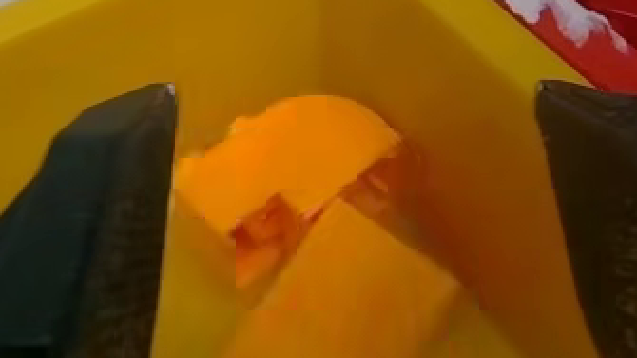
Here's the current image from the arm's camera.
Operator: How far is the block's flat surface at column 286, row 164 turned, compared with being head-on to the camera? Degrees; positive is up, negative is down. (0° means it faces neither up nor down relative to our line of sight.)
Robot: 30
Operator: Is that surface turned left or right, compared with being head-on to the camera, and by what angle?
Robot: Left by 9 degrees
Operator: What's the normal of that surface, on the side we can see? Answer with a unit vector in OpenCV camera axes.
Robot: [-0.10, -0.48, -0.87]
